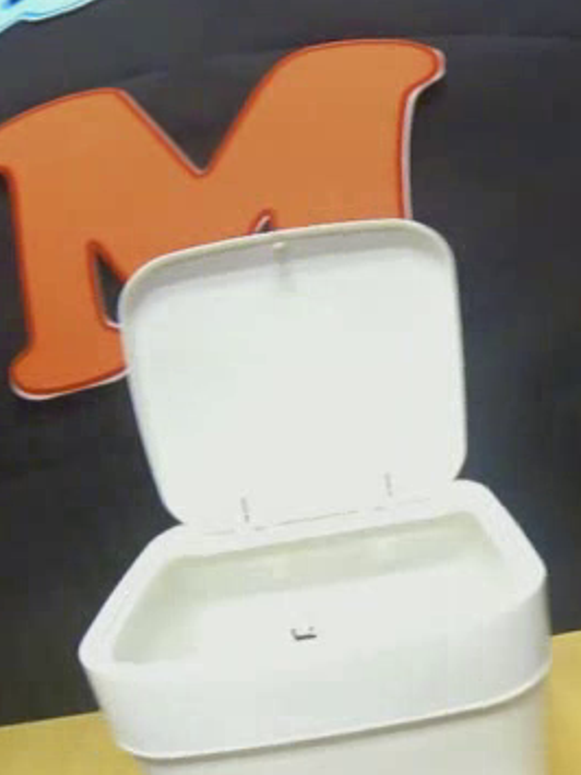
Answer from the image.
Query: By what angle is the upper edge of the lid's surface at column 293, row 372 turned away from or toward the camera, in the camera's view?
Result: 8° toward the camera.
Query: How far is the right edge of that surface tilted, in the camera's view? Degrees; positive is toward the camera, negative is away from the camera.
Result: 2
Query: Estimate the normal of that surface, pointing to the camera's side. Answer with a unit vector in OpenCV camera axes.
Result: [-0.03, 0.16, -0.99]
